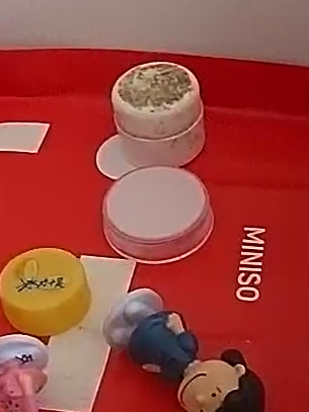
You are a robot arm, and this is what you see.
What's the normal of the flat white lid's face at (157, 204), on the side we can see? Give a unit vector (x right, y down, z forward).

(-0.09, -0.68, -0.73)

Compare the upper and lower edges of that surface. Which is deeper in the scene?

upper

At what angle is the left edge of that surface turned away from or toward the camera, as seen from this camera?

away by 7 degrees

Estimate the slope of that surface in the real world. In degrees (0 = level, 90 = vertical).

6 degrees

